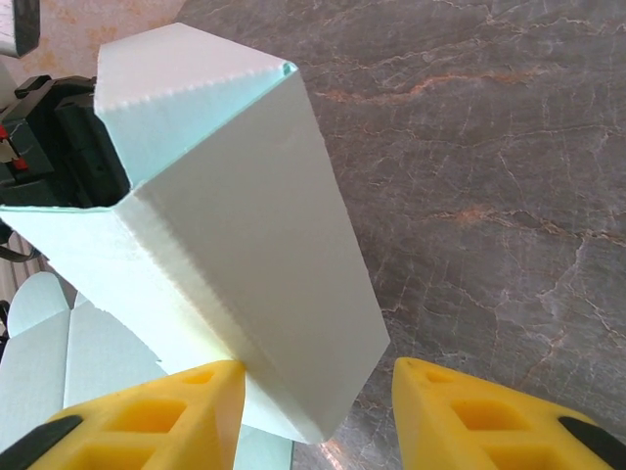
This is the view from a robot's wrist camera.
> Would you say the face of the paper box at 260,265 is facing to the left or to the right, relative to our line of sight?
Right
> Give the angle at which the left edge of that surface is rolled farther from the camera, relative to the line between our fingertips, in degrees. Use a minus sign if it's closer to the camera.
-45
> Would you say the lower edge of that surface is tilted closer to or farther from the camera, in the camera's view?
Farther
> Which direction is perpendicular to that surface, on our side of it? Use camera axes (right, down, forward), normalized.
x=0.70, y=0.19, z=-0.68
